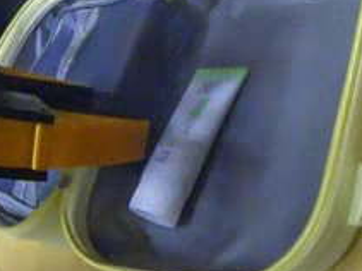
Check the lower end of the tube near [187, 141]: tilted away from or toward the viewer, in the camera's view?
toward the viewer

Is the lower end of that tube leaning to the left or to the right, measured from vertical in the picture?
to the left

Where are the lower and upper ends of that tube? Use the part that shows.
[149, 221] and [230, 61]

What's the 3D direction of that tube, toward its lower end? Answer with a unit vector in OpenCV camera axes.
(-0.43, 0.88, -0.17)

